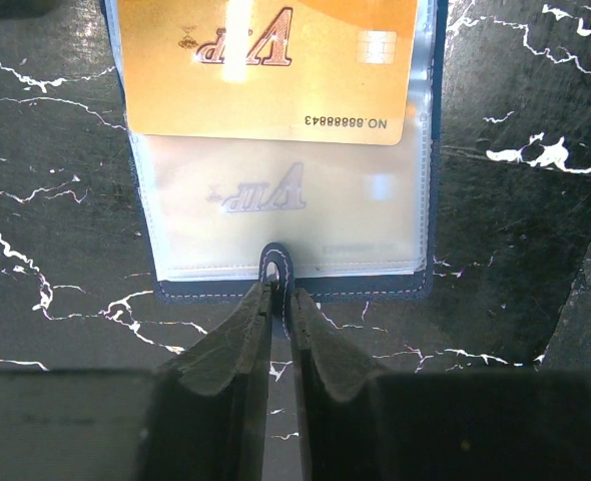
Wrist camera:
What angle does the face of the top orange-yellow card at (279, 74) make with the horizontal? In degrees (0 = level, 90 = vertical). 3 deg
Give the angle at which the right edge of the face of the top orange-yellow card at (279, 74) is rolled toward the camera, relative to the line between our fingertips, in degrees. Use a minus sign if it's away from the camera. 4
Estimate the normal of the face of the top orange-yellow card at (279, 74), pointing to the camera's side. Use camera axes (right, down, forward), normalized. (-0.05, 0.40, -0.92)
